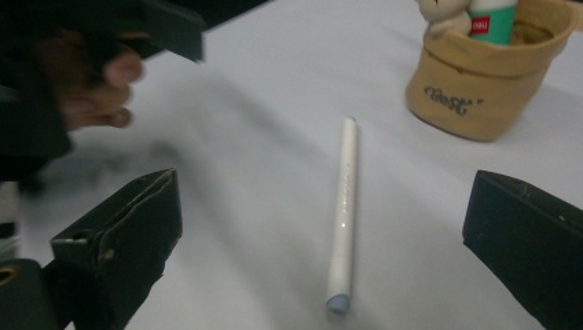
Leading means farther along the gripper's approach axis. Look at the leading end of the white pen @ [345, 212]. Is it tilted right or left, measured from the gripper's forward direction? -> Right
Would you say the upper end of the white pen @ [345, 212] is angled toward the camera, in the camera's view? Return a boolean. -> False
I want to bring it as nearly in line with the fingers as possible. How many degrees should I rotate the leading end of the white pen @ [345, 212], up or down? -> Turn it 34° down
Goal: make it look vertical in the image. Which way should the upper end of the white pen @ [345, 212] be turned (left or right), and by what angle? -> Turn it 5° left
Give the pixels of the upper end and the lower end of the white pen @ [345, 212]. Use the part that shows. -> [352, 118] and [337, 313]
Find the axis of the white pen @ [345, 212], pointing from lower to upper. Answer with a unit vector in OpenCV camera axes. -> x=0.18, y=-0.77, z=0.61
